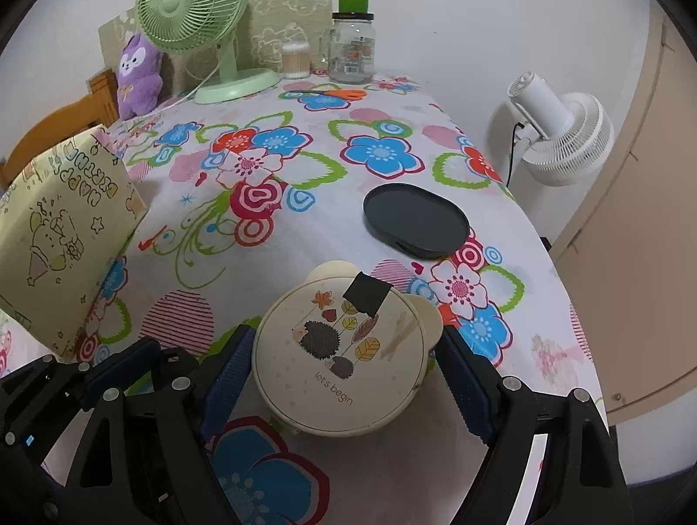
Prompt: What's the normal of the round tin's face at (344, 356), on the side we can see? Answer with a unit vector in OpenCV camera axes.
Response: x=-0.12, y=-0.65, z=-0.75

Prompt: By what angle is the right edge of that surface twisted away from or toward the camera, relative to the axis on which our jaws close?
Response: toward by 8 degrees

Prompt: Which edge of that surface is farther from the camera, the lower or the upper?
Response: upper

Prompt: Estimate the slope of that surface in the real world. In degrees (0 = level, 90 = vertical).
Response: 10 degrees

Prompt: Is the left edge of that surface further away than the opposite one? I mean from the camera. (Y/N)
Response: Y

